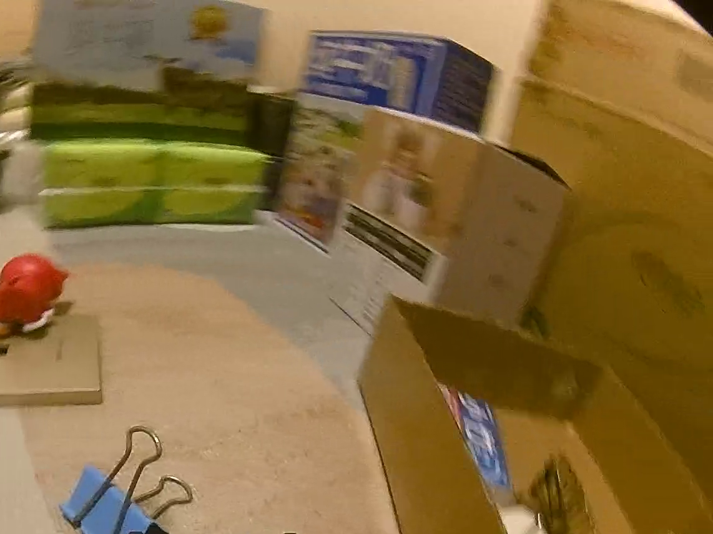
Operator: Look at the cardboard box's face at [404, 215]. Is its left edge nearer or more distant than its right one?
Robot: more distant
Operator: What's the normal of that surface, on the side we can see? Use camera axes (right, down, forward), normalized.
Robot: (-0.77, -0.06, -0.63)
